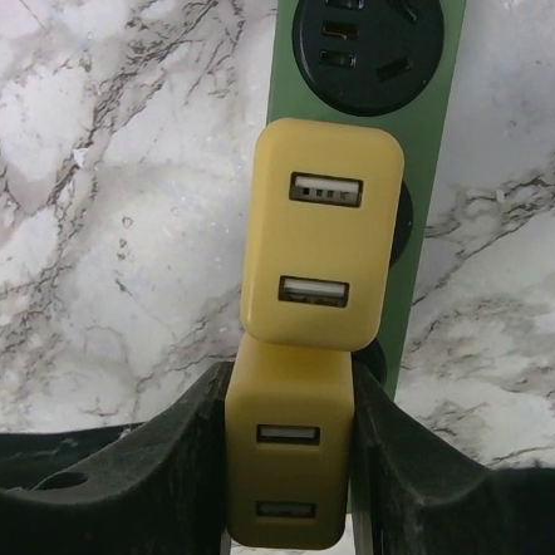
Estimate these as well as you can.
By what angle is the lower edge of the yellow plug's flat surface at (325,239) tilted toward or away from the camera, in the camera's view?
away by 7°
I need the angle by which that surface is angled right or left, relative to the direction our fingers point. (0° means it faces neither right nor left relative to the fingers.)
left by 3°
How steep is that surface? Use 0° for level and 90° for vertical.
19°
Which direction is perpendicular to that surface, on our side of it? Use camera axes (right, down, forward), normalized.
[-0.10, 0.19, -0.98]
